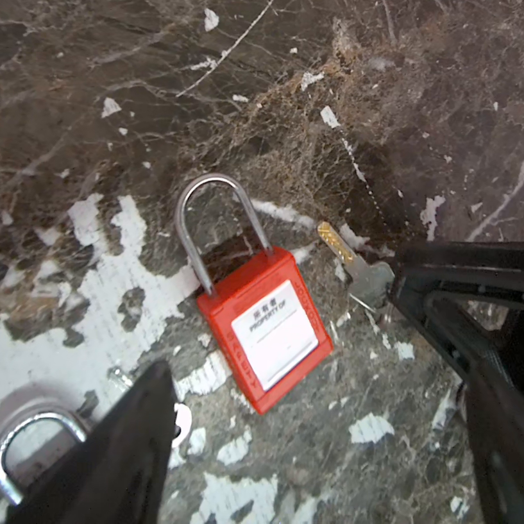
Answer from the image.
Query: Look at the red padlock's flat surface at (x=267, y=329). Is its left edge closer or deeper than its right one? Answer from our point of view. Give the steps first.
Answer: Normal (right, down, forward): x=0.38, y=0.20, z=-0.90
Result: closer
